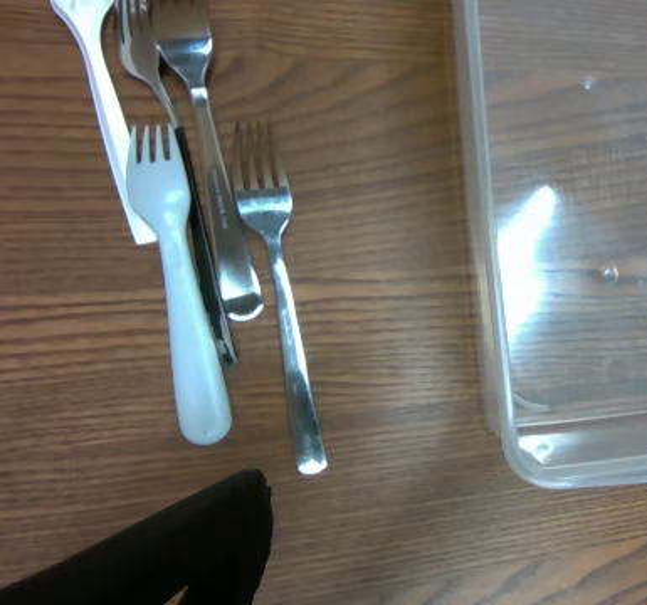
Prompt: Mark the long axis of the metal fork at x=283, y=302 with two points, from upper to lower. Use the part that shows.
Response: x=252, y=124 and x=314, y=473

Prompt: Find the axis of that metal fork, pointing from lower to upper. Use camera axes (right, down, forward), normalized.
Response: (-0.17, -0.98, 0.11)

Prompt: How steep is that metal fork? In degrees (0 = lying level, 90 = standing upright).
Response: 2°

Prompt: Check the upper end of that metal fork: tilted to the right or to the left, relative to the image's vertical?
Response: left

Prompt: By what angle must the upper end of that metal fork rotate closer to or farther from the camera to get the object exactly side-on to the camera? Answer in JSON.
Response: {"turn": "closer", "degrees": 8}

